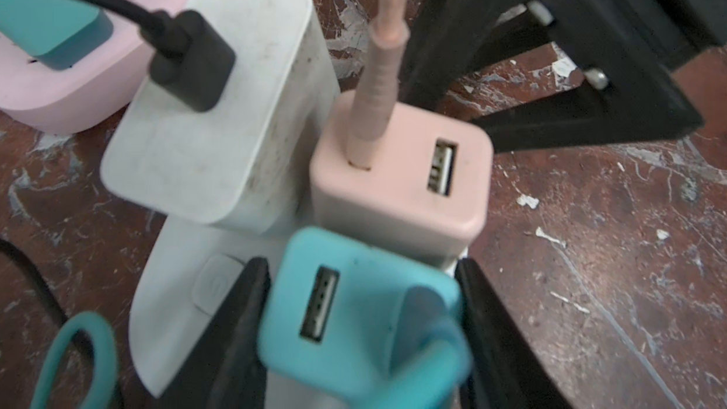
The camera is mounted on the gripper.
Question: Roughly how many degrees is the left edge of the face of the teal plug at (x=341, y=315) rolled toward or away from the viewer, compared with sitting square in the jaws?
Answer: 0°

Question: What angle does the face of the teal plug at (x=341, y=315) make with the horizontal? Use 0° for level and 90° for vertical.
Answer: 4°

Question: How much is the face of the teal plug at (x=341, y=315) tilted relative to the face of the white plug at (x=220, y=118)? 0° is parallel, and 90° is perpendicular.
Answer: 1°

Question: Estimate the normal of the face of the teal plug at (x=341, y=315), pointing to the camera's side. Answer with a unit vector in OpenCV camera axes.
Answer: (-0.01, -0.13, -0.99)

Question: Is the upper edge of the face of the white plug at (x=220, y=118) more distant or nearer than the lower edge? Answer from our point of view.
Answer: more distant

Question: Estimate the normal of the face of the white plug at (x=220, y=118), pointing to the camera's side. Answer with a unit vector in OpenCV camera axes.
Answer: (0.00, -0.11, -0.99)

